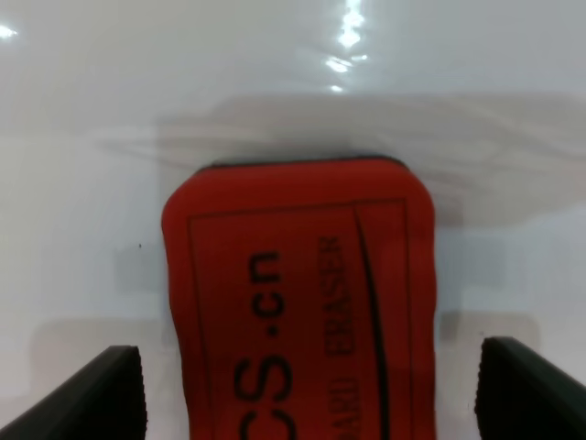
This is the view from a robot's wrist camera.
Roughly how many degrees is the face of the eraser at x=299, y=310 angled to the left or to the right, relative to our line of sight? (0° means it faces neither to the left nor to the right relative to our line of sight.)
1° to the right
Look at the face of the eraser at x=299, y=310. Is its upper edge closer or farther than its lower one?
Closer
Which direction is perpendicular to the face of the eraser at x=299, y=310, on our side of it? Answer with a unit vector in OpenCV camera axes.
(0.01, 0.16, -0.99)
